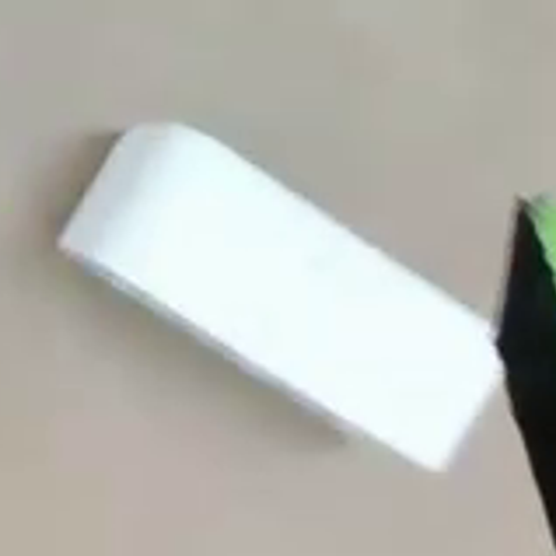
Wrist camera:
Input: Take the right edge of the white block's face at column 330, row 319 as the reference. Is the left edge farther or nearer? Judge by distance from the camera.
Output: Nearer.
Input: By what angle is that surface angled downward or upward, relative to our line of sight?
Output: 9° down.
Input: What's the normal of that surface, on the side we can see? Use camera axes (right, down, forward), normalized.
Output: (0.38, 0.11, -0.92)
